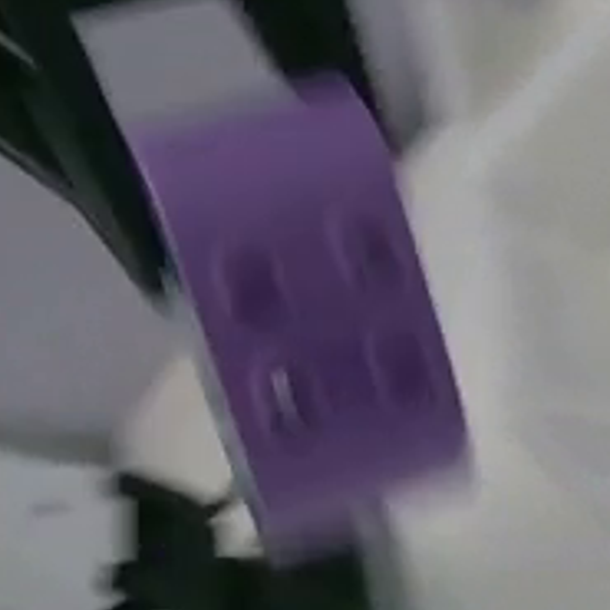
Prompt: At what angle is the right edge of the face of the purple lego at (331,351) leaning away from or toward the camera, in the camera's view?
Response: away from the camera by 7 degrees

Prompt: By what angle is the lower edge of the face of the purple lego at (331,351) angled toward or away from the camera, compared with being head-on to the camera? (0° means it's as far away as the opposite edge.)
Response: away from the camera by 6 degrees

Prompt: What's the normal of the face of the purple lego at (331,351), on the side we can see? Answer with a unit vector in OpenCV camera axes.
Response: (0.11, 0.07, -0.99)

